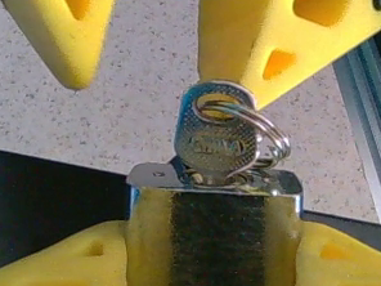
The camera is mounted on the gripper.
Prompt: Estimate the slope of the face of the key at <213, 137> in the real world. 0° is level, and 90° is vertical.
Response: 27°

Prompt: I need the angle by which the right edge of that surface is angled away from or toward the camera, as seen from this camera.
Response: 3° toward

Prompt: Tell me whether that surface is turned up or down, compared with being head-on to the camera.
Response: up

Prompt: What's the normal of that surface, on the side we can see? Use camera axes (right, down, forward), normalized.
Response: [-0.09, -0.14, -0.99]

